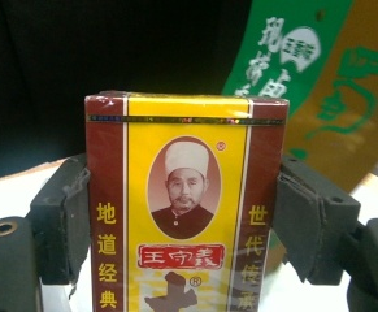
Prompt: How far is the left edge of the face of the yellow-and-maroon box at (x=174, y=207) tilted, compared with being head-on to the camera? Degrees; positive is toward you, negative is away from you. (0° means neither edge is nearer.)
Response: 4

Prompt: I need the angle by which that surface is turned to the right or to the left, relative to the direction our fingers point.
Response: 0°

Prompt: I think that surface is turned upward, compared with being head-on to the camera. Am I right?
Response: Nope

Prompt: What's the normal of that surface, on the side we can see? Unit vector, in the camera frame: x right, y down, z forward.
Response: (0.12, 0.22, -0.97)

